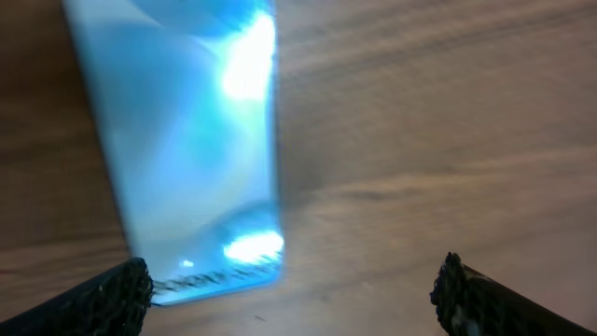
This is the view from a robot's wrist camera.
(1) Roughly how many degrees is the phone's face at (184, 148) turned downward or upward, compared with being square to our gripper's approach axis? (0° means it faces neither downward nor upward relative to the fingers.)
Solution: 4 deg up
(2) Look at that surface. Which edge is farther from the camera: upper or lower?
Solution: Lower
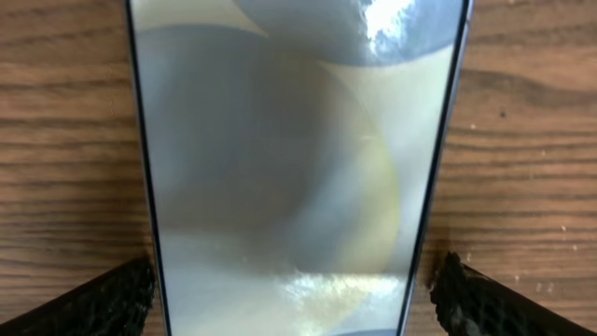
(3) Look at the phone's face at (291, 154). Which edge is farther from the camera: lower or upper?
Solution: Lower
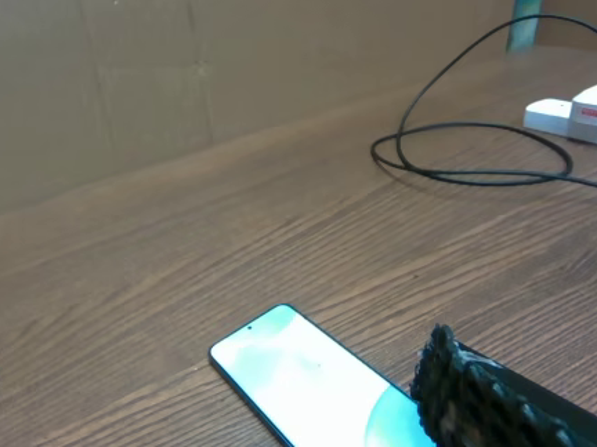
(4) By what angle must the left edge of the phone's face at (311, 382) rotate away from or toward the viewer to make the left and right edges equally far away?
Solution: Turn it 2 deg toward the viewer
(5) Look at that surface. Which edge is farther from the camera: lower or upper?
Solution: Upper
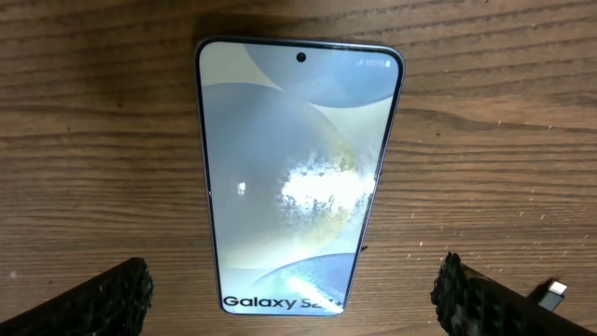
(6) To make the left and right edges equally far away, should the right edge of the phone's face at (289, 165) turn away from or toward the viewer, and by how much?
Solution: Turn it 1 deg toward the viewer
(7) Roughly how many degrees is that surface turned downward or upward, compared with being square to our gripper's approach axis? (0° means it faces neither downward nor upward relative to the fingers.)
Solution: 5 deg down
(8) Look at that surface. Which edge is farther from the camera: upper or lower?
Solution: Lower
